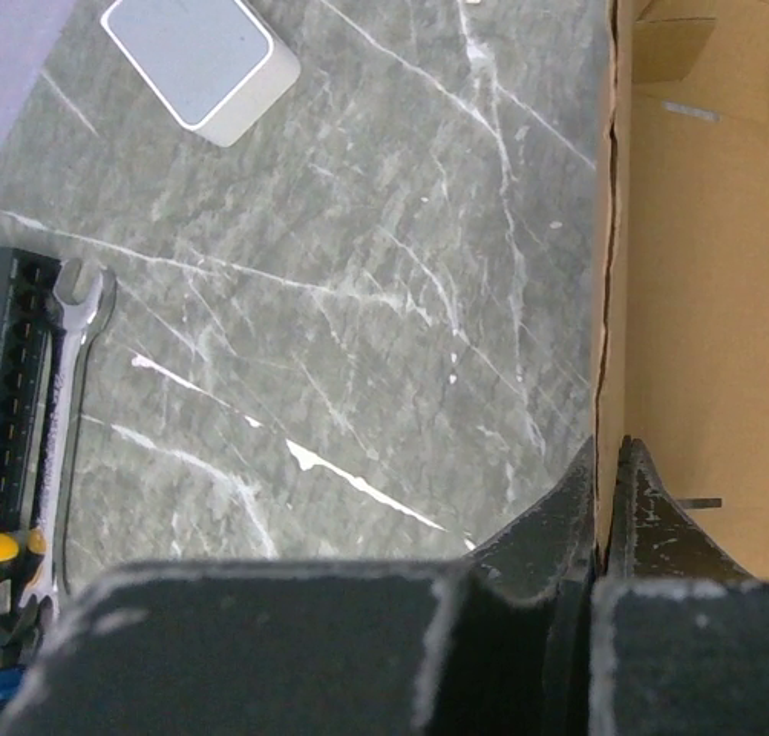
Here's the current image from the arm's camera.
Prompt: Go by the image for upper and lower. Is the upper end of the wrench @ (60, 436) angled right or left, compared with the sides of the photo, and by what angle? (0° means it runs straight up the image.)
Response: Right by 8°.

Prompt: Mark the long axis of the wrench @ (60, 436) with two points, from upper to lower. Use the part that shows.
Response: (82, 261) and (34, 624)

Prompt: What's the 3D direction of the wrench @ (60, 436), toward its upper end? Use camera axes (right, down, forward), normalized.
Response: [0.08, -0.99, 0.08]

